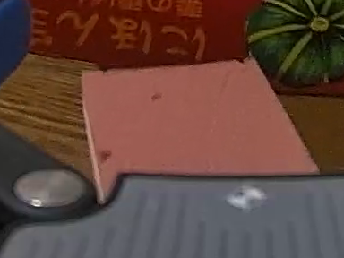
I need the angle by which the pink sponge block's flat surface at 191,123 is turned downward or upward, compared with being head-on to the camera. up by 47 degrees
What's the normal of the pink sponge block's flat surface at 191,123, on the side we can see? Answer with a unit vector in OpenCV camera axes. [0.02, -0.73, -0.68]
